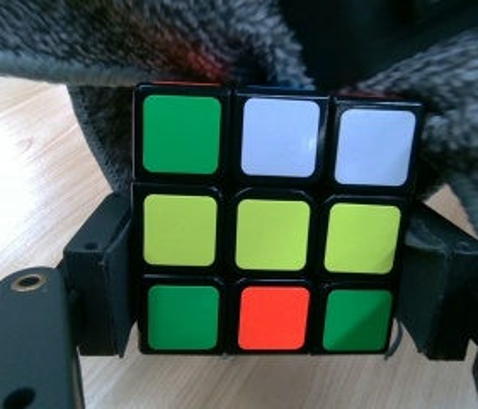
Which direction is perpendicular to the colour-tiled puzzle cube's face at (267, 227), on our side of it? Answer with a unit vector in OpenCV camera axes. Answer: (0.03, 0.18, -0.98)
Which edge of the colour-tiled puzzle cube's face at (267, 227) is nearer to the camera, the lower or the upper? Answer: Upper
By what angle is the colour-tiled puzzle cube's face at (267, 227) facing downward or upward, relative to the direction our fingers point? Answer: 7 degrees up
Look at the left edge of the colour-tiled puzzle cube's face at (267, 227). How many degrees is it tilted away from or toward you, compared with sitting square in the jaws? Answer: 1 degree away
